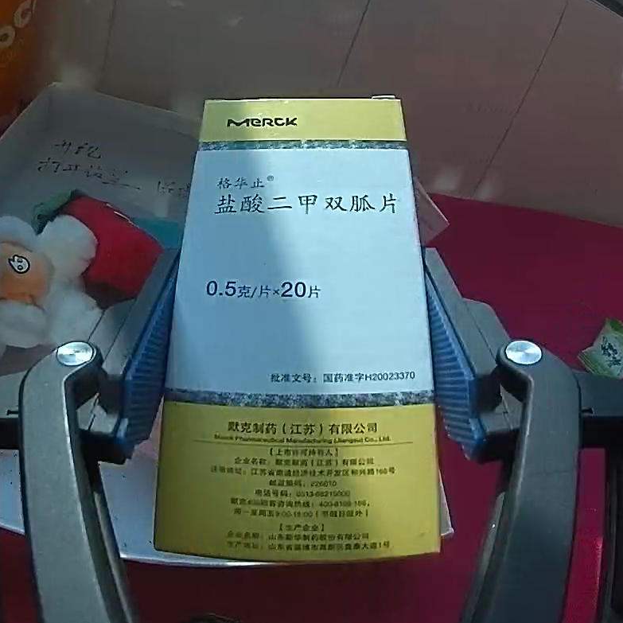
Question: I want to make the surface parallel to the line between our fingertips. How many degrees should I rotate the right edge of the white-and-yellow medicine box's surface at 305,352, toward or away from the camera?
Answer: turn it 3 deg away from the camera

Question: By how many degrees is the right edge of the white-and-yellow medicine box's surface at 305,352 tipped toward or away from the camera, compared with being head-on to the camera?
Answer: 2 deg toward

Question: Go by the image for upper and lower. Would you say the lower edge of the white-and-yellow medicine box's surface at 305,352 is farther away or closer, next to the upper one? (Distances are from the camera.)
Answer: closer

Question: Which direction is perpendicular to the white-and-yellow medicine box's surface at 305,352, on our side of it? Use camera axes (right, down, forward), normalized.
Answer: (-0.02, -0.31, -0.95)

